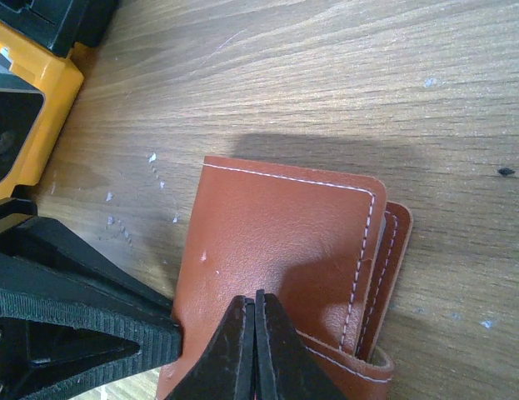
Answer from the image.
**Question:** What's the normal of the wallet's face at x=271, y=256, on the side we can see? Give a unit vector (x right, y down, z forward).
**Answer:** [-0.48, -0.20, -0.85]

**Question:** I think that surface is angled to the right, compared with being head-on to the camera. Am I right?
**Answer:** no

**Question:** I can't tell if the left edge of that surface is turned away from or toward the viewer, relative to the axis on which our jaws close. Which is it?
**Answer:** away

